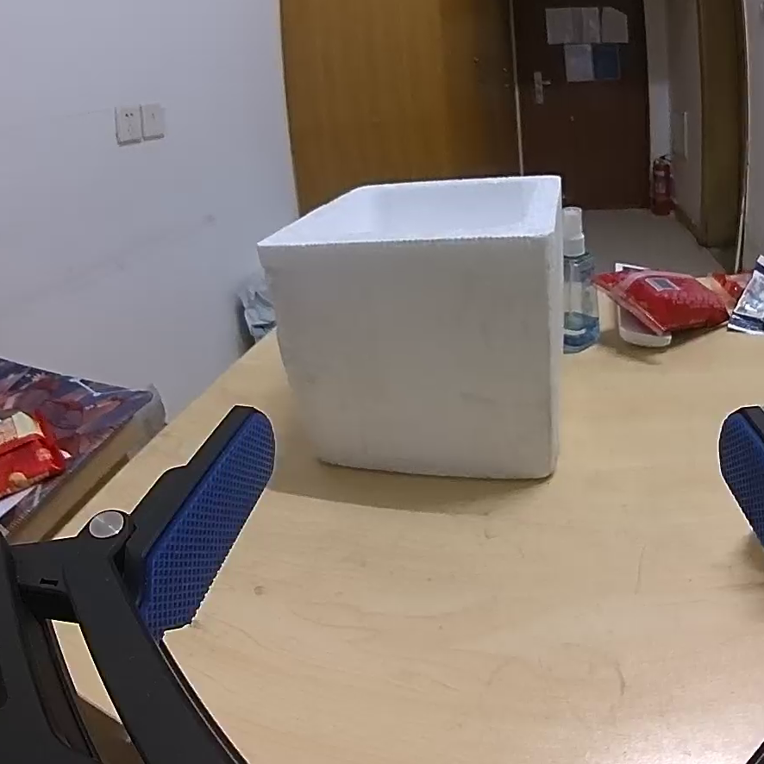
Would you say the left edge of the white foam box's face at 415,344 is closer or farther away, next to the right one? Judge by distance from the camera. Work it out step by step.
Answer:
Normal (right, down, forward): [-0.32, 0.52, -0.79]
Result: Farther away.
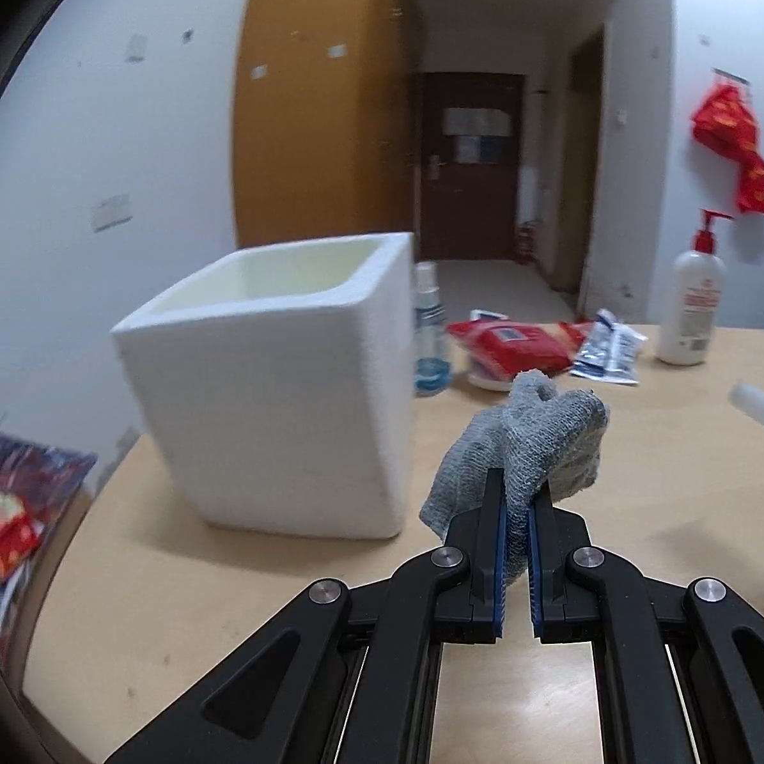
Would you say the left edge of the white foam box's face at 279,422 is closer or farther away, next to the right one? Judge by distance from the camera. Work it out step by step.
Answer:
Normal (right, down, forward): [-0.15, 0.51, -0.84]
Result: Farther away.
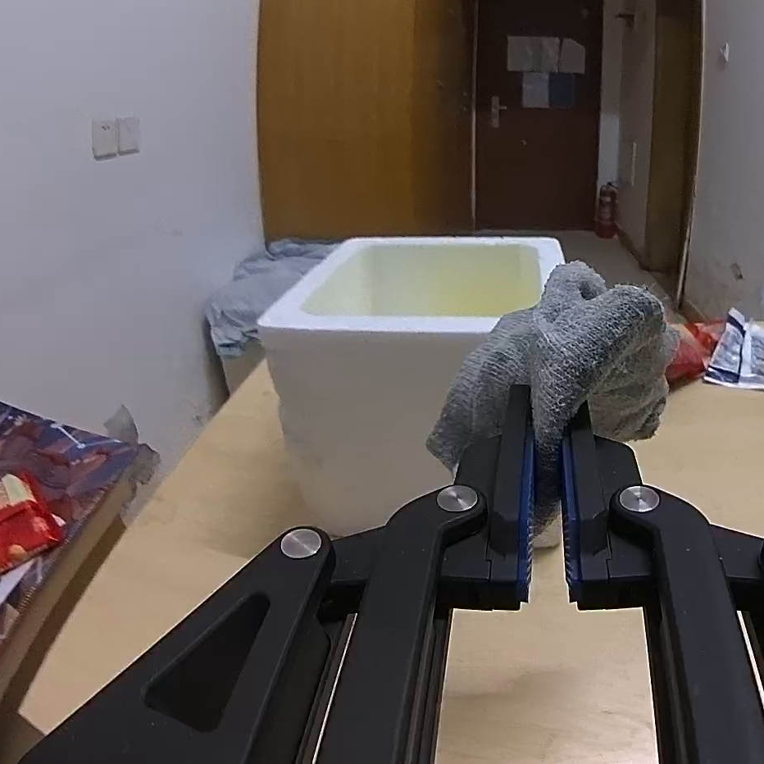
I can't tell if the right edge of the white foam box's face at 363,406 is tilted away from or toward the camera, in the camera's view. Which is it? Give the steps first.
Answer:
Normal (right, down, forward): [-0.24, 0.51, -0.82]
Result: Toward.
